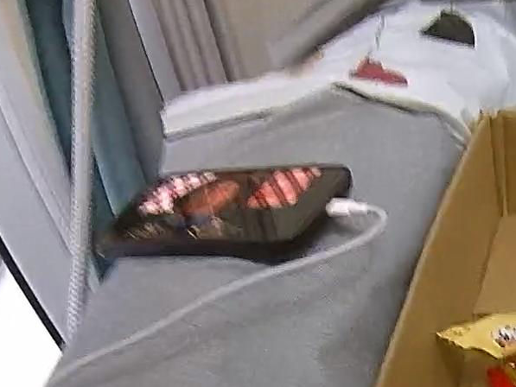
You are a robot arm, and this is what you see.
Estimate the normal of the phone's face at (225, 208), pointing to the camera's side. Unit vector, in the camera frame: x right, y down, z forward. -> x=-0.31, y=-0.84, z=-0.44
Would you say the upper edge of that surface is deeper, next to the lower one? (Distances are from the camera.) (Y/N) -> Y
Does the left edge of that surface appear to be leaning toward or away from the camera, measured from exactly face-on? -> away from the camera
